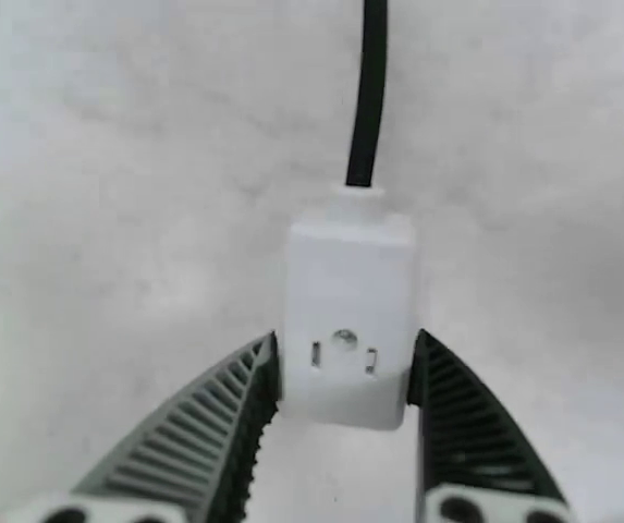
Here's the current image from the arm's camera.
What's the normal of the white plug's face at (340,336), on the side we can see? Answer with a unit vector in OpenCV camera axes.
[-0.12, 0.27, -0.96]

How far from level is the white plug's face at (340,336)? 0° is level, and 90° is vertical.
6 deg

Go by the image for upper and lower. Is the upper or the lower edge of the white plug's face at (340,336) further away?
Lower

